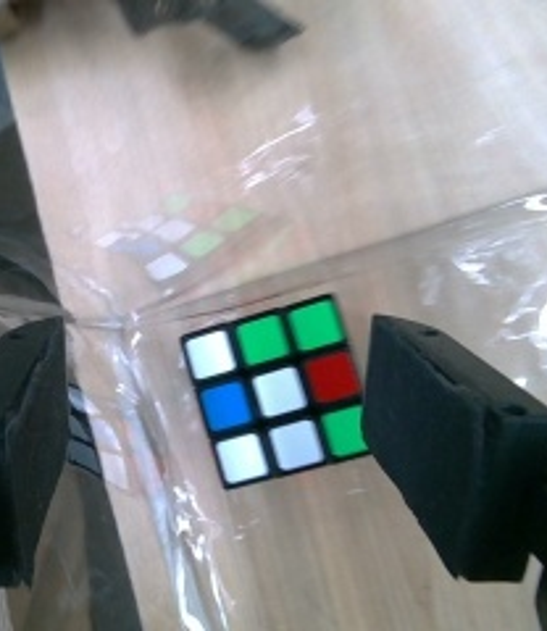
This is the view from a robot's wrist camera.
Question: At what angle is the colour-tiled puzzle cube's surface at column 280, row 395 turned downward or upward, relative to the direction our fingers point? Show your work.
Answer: Normal (right, down, forward): [-0.02, -0.07, -1.00]
Fingers: [-0.18, -0.31, 0.93]
Result: 22° up

